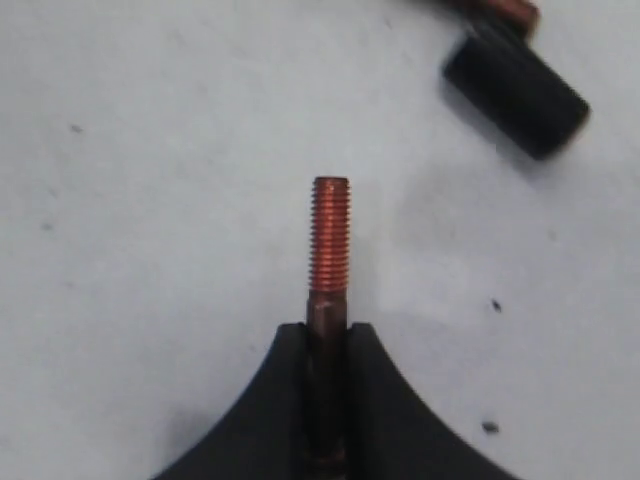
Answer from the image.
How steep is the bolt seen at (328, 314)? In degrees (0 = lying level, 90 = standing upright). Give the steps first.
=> Ends: upper (334, 178); lower (321, 468)
Axis, lower to upper (right, down, forward): [0.04, -1.00, 0.02]
Up: [0.03, 0.11, -0.99]
Result: 8 degrees
